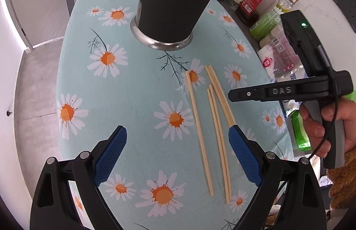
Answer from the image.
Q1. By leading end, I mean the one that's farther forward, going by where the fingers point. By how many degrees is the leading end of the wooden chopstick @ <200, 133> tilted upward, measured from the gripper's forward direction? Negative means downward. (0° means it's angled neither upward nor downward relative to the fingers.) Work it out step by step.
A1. Ends: upper <186, 71>; lower <211, 195>
Axis, lower to upper (right, down, forward): x=-0.18, y=-0.97, z=0.16
Fingers: x=0.00, y=-0.43, z=0.90
Result: 55

